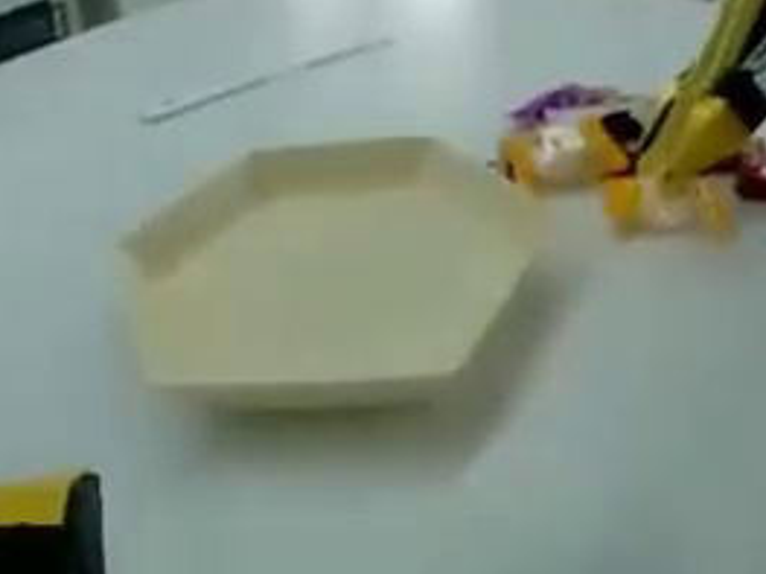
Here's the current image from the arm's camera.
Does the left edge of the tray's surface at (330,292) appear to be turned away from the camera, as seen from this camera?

Yes

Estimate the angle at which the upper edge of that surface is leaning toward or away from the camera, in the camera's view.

Away from the camera by 50 deg

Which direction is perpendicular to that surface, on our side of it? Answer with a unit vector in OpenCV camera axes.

(-0.09, -0.77, -0.63)

